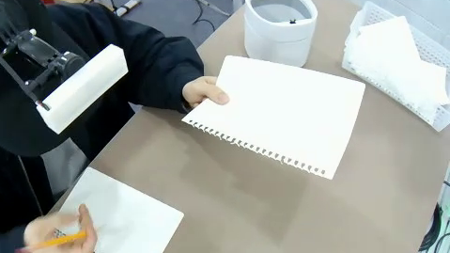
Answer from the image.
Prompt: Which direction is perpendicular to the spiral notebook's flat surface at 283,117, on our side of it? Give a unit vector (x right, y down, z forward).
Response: [-0.39, -0.44, -0.81]

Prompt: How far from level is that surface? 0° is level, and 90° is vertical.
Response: 25°.

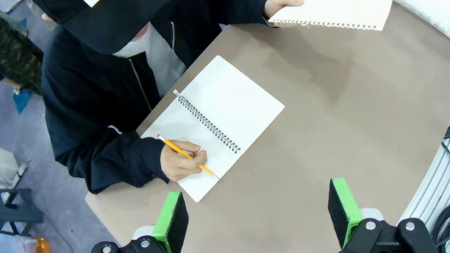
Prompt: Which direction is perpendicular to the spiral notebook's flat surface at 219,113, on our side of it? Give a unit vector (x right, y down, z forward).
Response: [-0.20, -0.24, -0.95]

